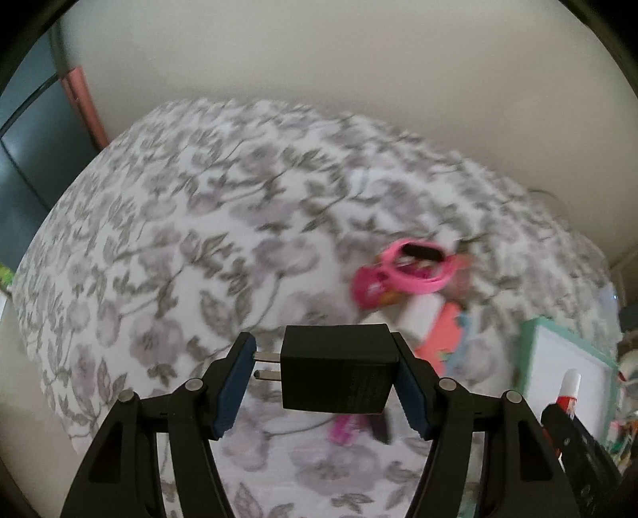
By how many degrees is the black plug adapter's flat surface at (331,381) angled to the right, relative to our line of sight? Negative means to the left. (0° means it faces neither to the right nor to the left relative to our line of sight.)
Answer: -4
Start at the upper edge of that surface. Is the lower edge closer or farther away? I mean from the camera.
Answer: farther away
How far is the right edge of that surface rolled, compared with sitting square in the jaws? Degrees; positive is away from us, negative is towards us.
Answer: -7
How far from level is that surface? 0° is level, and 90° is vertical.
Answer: 38 degrees
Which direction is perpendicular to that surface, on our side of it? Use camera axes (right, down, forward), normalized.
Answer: [-0.10, 0.14, -0.98]
